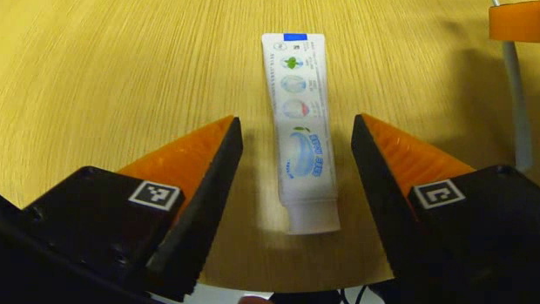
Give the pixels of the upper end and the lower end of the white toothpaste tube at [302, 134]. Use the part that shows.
[293, 32] and [312, 233]
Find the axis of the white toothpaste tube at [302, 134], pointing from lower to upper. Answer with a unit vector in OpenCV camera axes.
x=-0.03, y=-0.99, z=0.14
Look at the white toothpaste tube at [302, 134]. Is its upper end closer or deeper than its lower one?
Deeper.
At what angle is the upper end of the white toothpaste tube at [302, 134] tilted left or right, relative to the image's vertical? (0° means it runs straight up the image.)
5° left.
